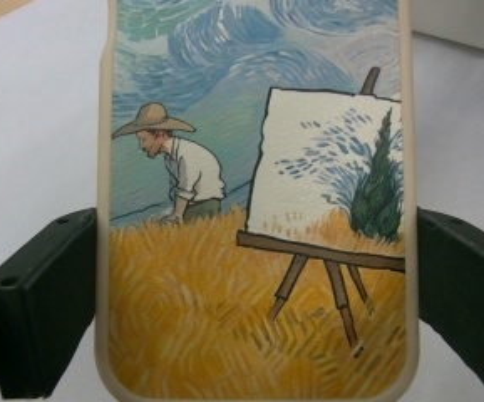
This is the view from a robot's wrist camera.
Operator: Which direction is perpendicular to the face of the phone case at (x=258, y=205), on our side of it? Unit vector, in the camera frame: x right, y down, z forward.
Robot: [0.04, -0.06, -1.00]
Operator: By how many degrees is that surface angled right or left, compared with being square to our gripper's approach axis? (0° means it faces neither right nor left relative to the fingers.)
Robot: 1° left
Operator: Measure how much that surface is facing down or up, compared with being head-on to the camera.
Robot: 3° up
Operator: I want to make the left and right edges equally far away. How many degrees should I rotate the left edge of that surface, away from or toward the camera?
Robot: Turn it 5° away from the camera
